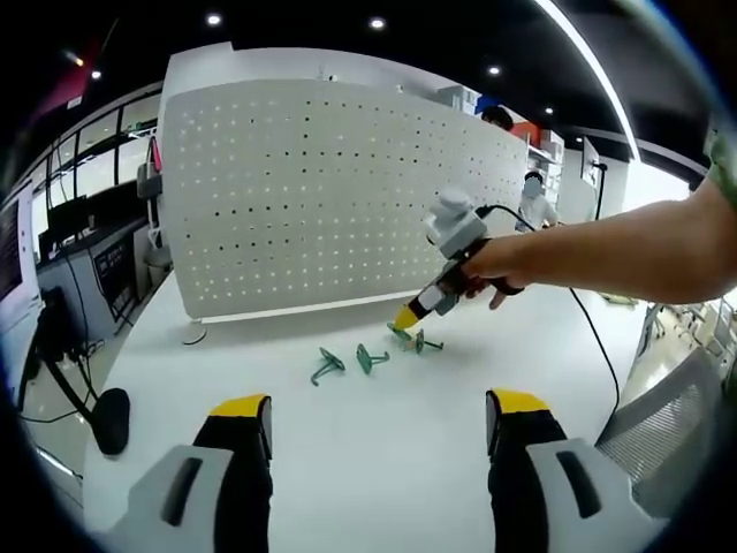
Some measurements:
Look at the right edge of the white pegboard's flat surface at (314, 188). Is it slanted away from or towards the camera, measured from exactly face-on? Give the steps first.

Normal (right, down, forward): (0.36, 0.41, -0.84)
Result: Away

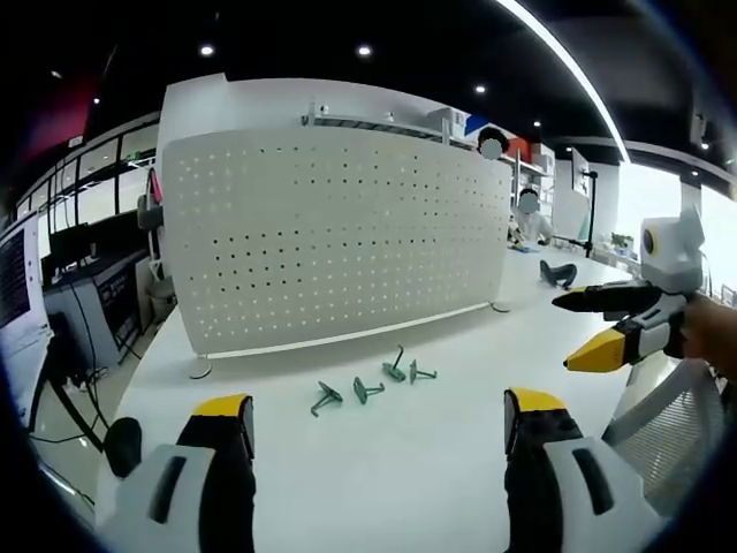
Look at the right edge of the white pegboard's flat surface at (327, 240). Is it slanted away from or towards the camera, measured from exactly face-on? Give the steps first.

Normal (right, down, forward): (0.38, 0.30, -0.88)
Result: Away

